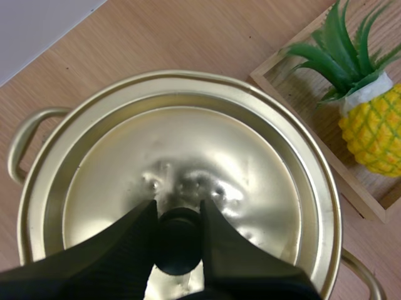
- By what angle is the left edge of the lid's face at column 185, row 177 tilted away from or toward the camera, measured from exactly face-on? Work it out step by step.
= Normal (right, down, forward): (0.00, -0.01, -1.00)
Result: away from the camera by 4°
